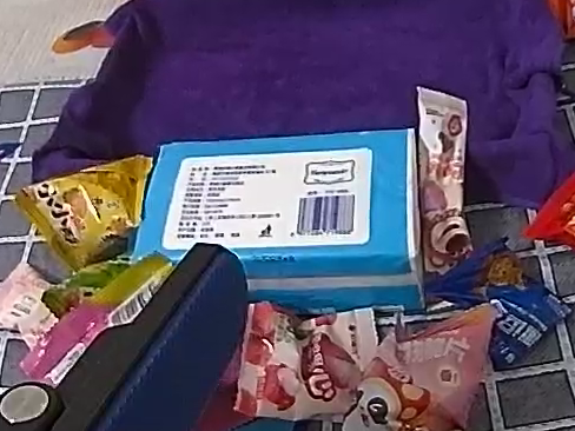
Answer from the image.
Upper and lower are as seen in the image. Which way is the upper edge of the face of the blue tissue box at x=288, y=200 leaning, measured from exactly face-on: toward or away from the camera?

away from the camera

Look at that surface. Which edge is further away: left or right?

the left edge

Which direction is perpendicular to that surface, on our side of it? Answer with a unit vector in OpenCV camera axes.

[-0.24, -0.58, -0.78]

